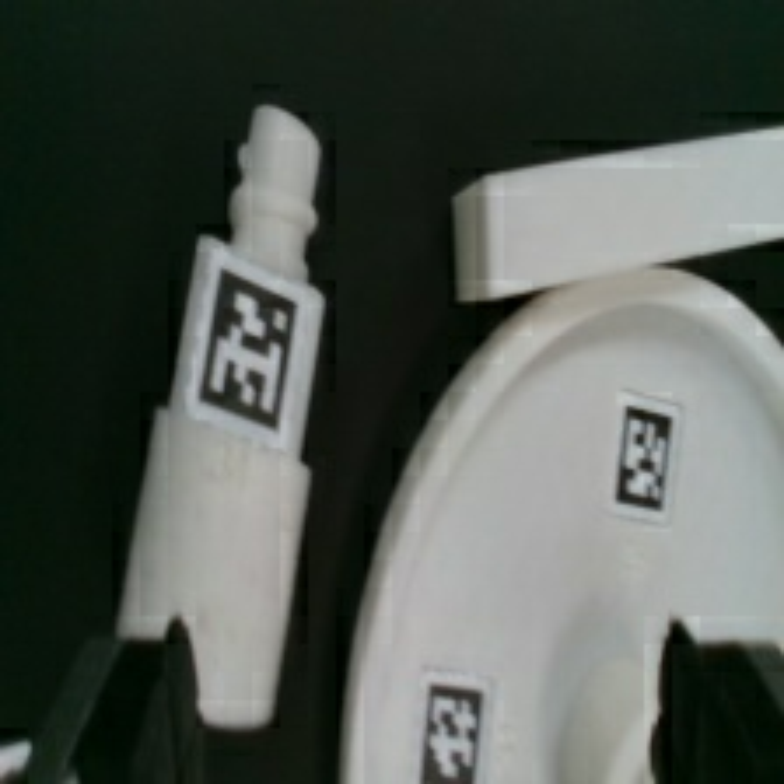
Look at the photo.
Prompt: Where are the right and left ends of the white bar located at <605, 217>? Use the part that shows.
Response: <783, 179> and <457, 248>

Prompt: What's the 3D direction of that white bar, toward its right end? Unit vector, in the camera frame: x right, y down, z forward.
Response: (0.97, -0.14, 0.19)

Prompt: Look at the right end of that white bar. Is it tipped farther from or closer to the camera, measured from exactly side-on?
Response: Farther from the camera

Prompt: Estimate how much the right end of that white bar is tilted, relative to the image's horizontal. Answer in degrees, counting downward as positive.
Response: -12

